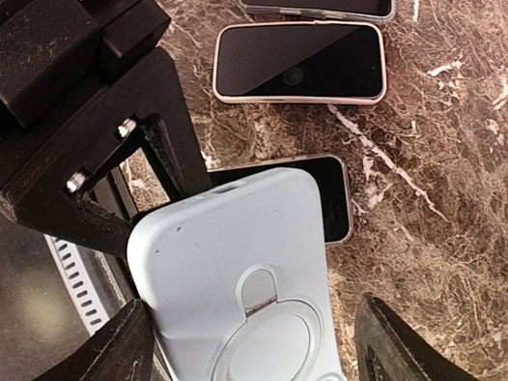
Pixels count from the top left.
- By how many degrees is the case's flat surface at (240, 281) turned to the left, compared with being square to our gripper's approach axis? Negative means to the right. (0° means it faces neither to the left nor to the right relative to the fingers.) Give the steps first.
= Normal (right, down, forward): (0.58, 0.14, -0.80)
Fingers: (0.00, -0.54, 0.84)
Result: -38
